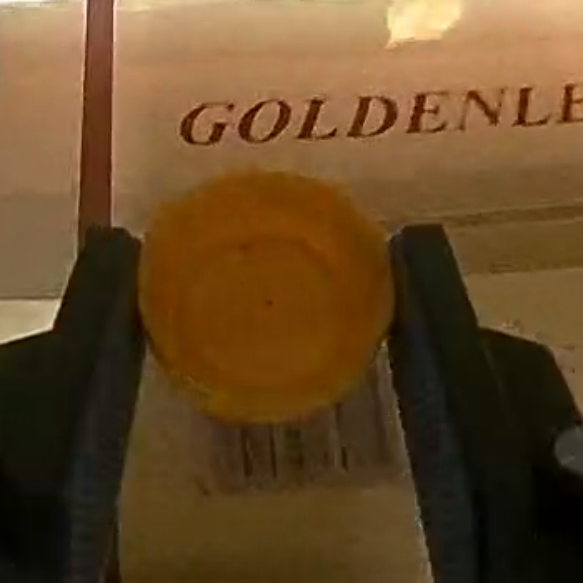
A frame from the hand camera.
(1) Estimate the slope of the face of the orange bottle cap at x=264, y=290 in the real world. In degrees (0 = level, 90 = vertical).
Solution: 22 degrees
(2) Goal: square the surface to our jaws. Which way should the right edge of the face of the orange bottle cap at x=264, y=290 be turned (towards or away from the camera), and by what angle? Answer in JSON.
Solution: {"turn": "towards", "degrees": 3}
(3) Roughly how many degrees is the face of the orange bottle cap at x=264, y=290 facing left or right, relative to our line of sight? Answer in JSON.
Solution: {"direction": "right", "degrees": 3}
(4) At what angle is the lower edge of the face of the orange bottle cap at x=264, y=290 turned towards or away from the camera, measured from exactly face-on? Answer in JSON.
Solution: {"direction": "towards", "degrees": 5}
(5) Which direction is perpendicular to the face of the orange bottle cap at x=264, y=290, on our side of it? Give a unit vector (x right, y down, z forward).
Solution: [0.09, -0.09, -0.99]
